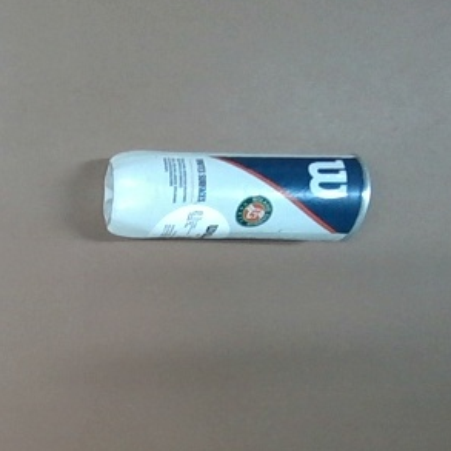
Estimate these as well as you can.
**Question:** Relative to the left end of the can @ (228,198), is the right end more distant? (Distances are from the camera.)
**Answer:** Yep.

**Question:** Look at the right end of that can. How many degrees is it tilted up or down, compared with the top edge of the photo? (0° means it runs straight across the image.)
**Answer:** Down by 2 degrees.

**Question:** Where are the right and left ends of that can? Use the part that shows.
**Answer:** (368,203) and (104,194)

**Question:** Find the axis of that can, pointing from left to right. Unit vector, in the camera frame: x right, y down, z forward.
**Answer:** [0.95, 0.06, 0.31]

